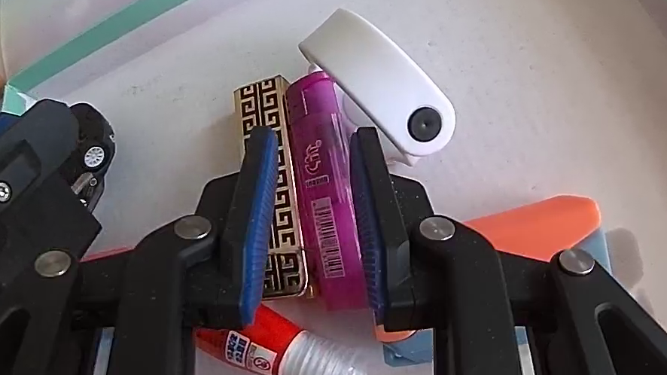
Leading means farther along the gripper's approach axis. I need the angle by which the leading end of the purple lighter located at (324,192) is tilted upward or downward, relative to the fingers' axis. Up by 46°
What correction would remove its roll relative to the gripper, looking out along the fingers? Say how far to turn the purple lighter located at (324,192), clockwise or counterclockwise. Turn it CW by 11°
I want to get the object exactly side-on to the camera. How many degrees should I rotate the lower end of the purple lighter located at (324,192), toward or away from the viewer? Turn it away from the viewer by 8°
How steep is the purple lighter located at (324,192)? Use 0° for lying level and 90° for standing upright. 7°
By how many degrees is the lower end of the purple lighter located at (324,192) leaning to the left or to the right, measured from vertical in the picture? Right by 9°
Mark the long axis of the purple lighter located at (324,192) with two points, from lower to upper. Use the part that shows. (343,311) and (306,73)
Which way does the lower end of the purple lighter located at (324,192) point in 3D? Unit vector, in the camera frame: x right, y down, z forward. x=0.16, y=0.98, z=-0.14
